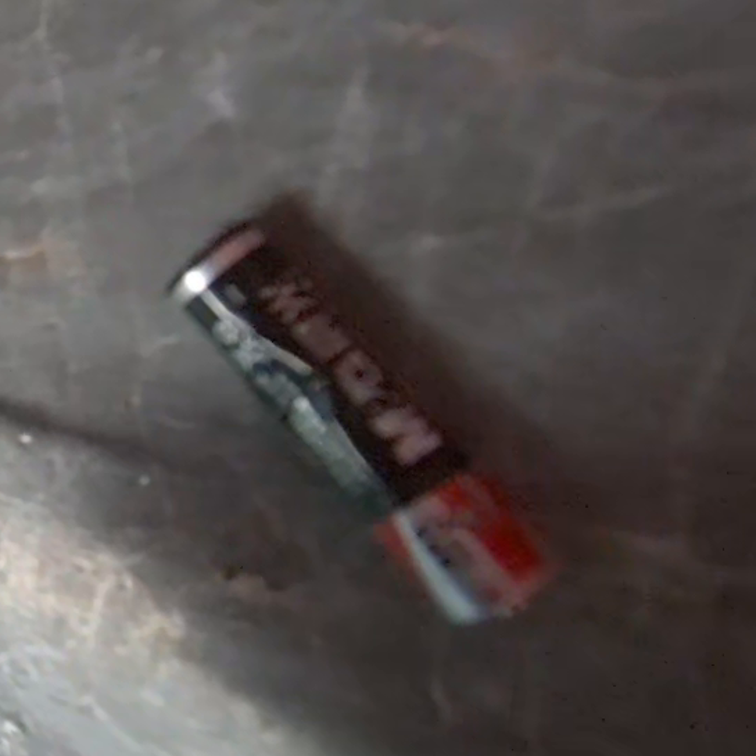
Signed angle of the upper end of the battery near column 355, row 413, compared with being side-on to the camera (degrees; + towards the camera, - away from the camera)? 0
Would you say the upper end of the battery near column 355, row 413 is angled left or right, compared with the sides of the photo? left
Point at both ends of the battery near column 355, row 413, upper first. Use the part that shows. column 213, row 241 and column 518, row 610
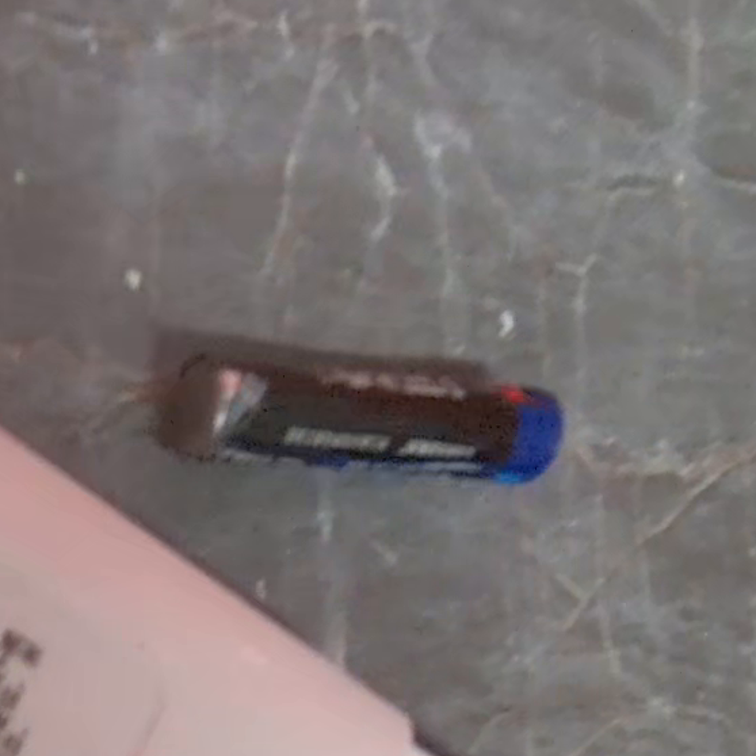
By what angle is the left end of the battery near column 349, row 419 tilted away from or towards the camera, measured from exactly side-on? 29 deg towards
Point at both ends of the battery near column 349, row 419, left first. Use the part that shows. column 163, row 398 and column 560, row 442
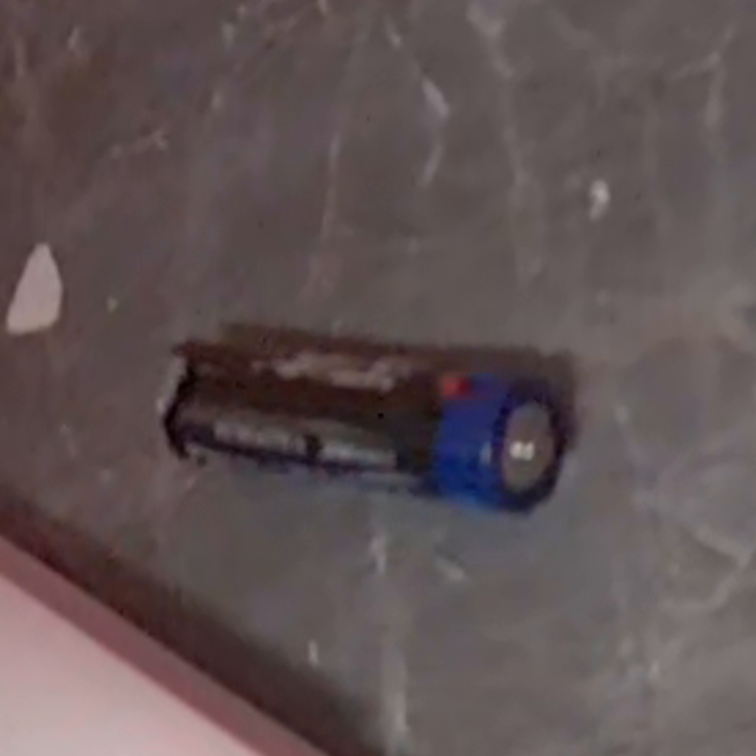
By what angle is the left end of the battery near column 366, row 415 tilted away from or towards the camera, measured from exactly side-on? 42 deg away
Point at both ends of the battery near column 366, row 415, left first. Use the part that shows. column 166, row 377 and column 564, row 453
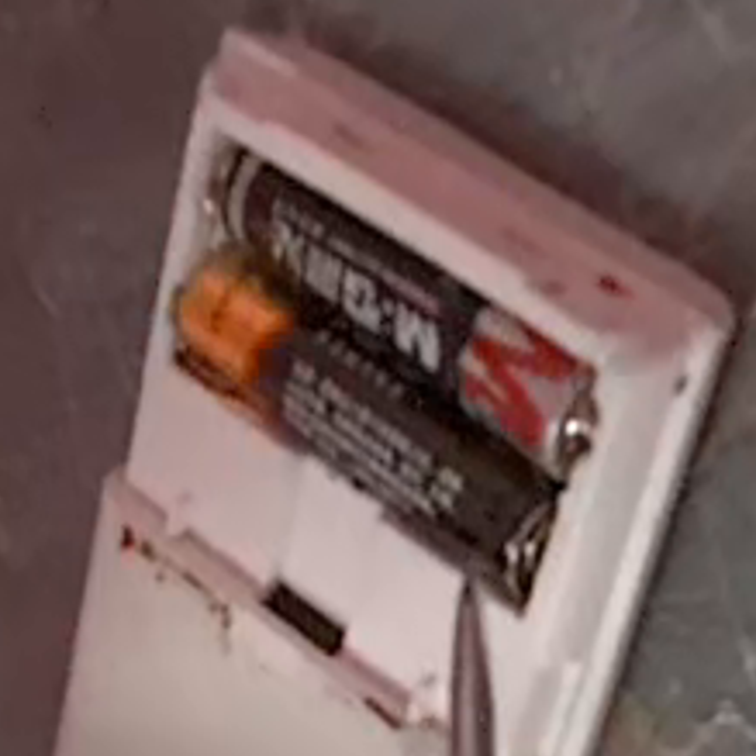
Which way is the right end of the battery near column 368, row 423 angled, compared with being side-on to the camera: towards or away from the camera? towards
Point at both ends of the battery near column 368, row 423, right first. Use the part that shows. column 553, row 555 and column 178, row 288
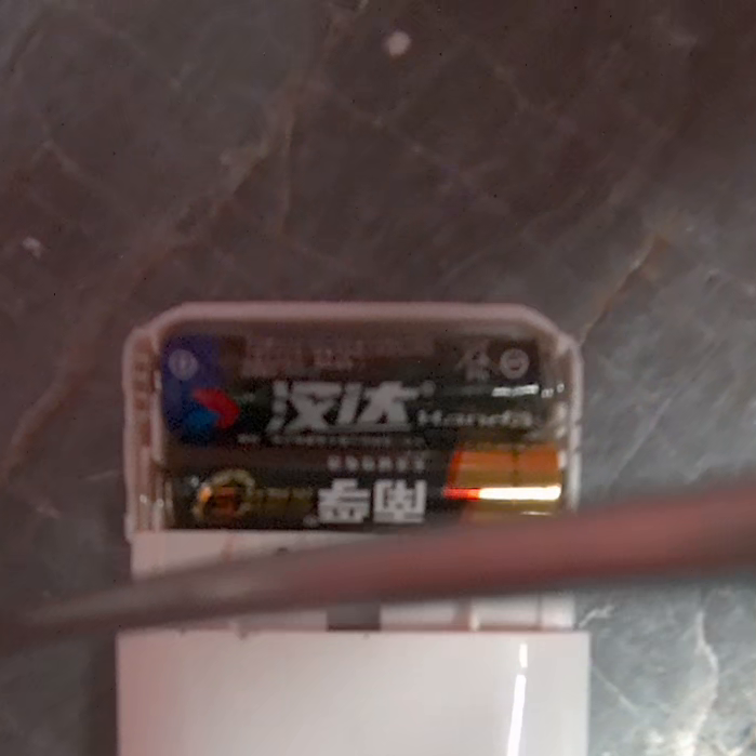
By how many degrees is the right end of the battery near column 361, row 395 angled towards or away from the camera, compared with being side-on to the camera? 0 deg
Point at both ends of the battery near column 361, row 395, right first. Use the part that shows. column 562, row 396 and column 161, row 394
